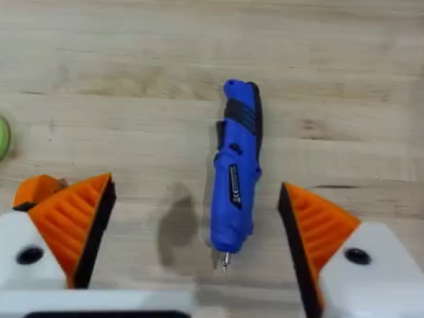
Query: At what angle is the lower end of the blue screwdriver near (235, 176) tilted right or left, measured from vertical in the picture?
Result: 6 deg left
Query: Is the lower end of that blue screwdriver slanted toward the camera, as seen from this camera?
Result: yes
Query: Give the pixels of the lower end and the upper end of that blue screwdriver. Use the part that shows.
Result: (225, 273) and (245, 80)
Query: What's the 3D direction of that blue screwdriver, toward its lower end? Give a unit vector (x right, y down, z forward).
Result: [-0.11, 0.96, -0.26]
